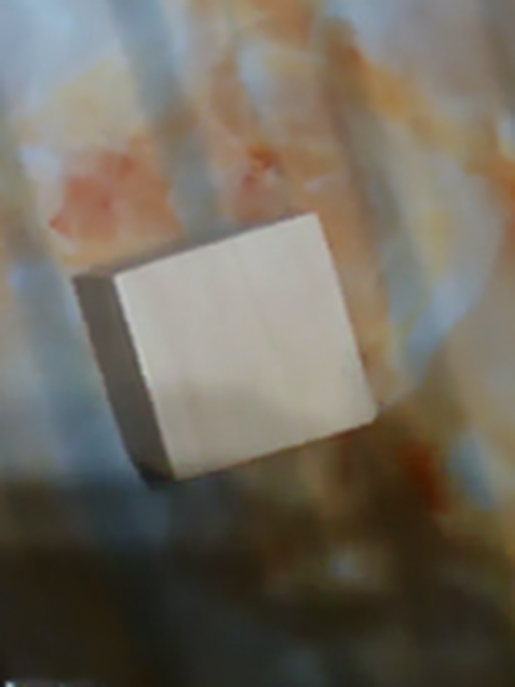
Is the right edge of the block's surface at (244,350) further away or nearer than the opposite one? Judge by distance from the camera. Further away
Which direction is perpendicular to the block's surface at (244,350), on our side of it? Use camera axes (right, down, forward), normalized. [0.31, 0.02, -0.95]
